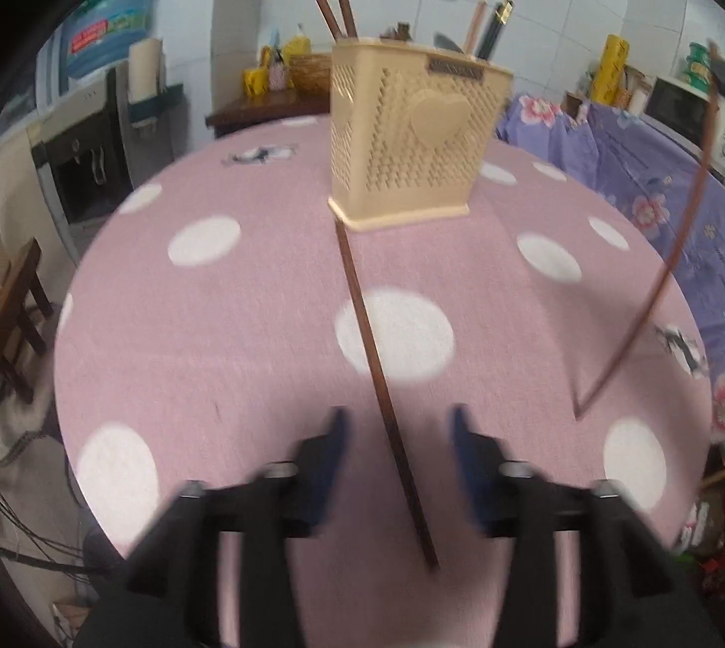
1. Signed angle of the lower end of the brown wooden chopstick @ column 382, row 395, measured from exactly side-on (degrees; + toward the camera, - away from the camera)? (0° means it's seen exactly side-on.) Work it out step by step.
Ends: lower column 435, row 569; upper column 338, row 217
Axis, upper to lower (right, down, forward): x=0.19, y=0.77, z=-0.61
Result: 35
